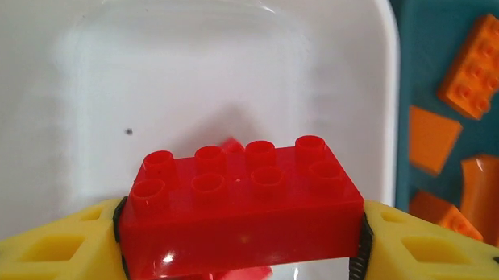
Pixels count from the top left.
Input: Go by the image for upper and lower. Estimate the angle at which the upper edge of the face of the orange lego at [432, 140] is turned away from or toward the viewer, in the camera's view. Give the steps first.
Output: Normal (right, down, forward): (-0.42, -0.12, -0.90)
Result: 7° away
